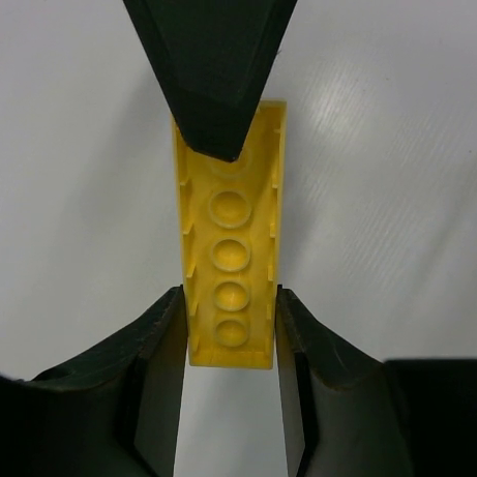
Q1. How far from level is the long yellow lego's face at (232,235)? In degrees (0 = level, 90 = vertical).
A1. 27°.

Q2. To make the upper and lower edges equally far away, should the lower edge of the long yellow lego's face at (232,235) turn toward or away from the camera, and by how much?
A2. Turn it toward the camera by 22°.

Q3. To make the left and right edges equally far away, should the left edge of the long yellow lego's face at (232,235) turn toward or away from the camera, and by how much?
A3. Turn it toward the camera by 6°.

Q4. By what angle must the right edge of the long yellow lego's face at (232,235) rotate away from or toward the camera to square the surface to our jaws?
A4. Turn it away from the camera by 4°.

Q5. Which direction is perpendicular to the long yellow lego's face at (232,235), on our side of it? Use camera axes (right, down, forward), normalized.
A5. [-0.08, 0.38, -0.92]

